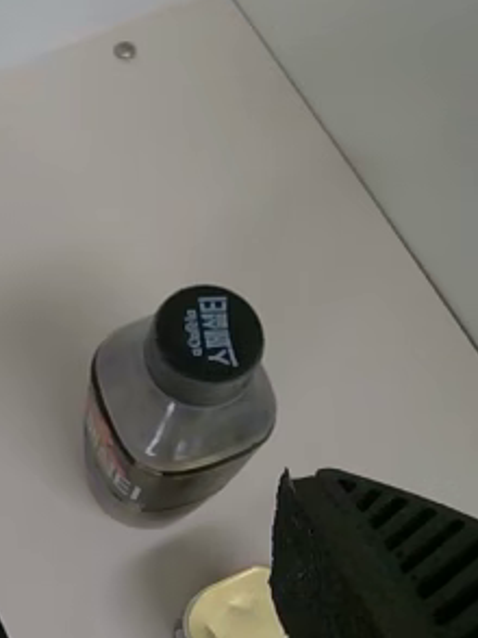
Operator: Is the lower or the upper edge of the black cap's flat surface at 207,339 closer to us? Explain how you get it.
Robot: Normal (right, down, forward): x=0.22, y=-0.45, z=-0.86
Result: Lower
